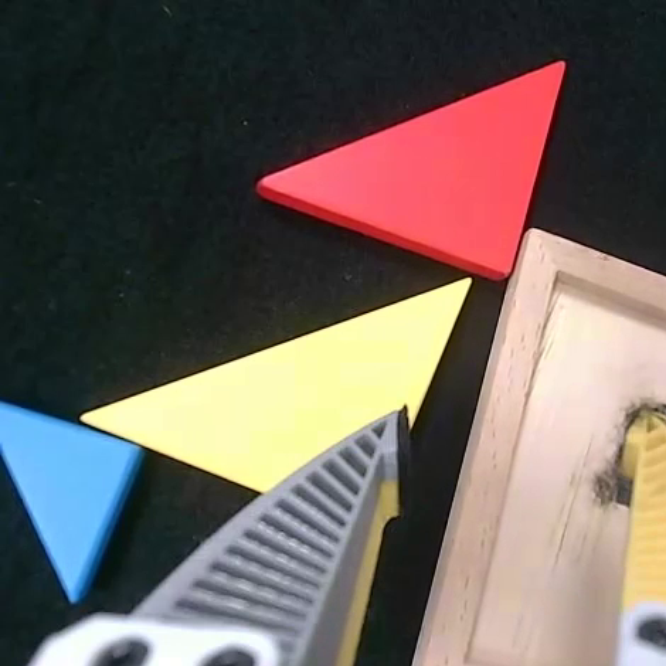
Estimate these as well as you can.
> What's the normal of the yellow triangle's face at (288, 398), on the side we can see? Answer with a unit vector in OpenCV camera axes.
[0.06, -0.13, -0.99]
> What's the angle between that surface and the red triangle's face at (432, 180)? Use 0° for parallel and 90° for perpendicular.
1 degree
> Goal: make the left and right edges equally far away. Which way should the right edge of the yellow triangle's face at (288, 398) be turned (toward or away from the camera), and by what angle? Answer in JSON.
{"turn": "none", "degrees": 0}
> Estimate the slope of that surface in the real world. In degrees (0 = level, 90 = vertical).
3 degrees
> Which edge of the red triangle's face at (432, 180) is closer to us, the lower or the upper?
The lower edge
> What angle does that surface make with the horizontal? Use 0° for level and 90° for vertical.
2 degrees
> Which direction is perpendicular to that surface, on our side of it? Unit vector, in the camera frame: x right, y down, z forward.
[0.06, -0.15, -0.99]
